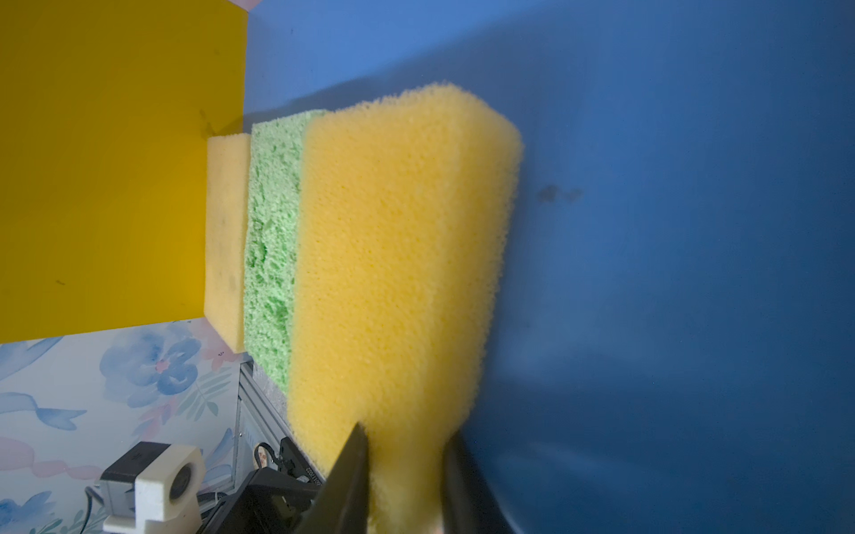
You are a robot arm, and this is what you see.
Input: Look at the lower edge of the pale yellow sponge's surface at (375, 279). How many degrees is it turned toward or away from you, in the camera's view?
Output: away by 3°
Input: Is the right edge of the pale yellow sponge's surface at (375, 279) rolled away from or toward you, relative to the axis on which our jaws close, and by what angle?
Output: toward by 39°
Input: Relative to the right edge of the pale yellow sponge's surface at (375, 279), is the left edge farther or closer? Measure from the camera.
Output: farther
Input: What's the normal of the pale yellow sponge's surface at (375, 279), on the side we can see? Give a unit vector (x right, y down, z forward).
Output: (-0.57, 0.01, -0.82)
